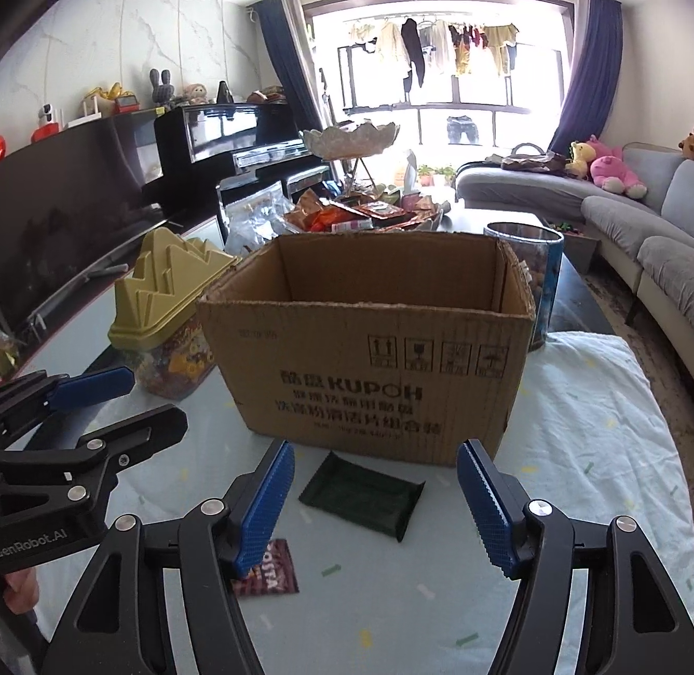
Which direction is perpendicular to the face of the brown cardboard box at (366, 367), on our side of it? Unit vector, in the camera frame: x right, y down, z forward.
(-0.31, 0.58, -0.75)
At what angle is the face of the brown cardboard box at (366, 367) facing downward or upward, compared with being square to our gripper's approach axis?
downward by 26 deg
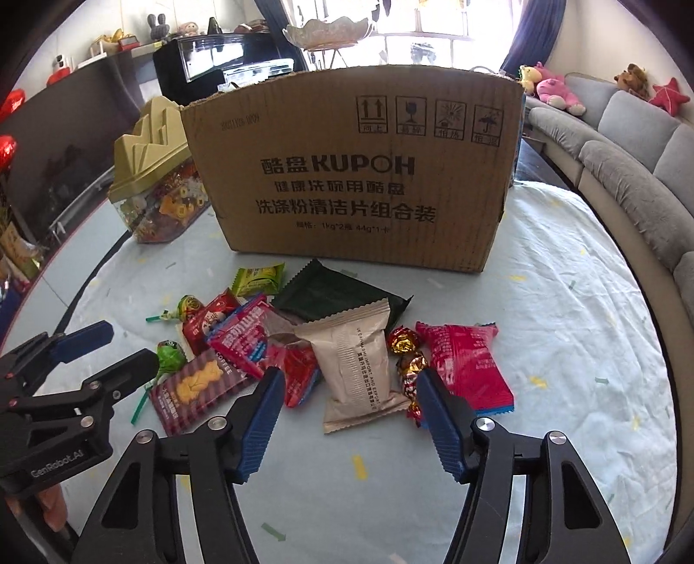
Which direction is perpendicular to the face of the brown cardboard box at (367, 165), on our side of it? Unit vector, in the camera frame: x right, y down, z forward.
(-0.24, 0.73, -0.64)
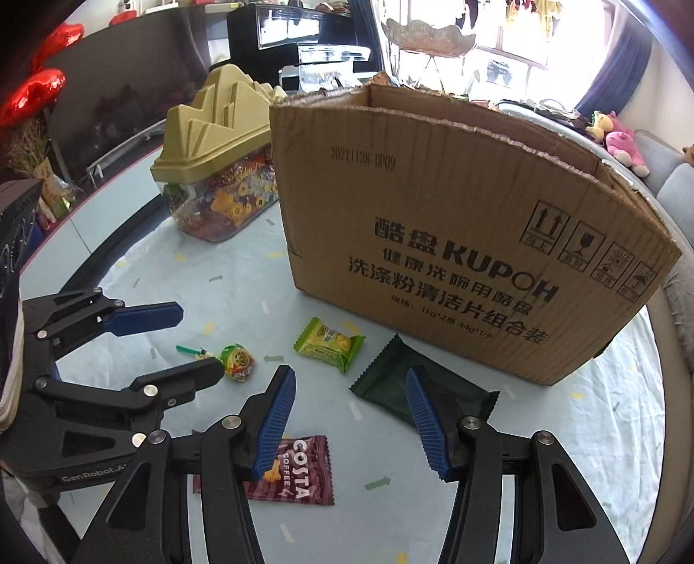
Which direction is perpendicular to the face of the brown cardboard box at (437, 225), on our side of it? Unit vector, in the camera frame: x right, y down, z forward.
(-0.46, 0.67, -0.59)
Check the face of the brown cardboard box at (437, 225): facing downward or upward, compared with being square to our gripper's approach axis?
downward
